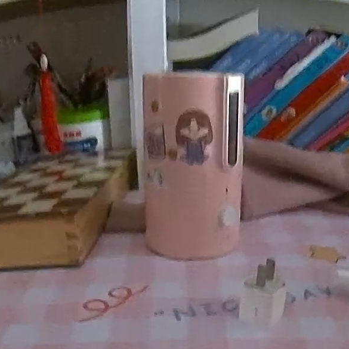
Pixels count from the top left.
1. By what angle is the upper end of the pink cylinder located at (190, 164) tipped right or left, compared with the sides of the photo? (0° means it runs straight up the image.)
3° left
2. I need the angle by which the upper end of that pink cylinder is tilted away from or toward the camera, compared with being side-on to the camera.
15° toward
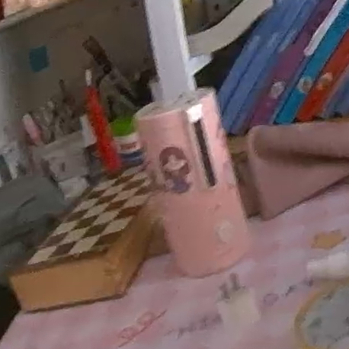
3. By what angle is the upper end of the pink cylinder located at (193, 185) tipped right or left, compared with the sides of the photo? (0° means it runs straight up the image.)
14° left
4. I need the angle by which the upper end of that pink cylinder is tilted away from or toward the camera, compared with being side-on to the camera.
19° toward
